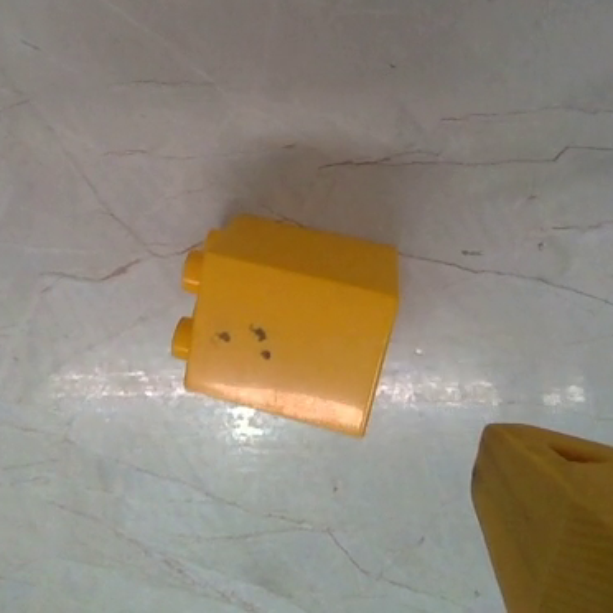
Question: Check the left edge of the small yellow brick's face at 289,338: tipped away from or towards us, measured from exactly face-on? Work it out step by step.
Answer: Normal (right, down, forward): (-0.13, 0.36, -0.92)
Result: Away from us.

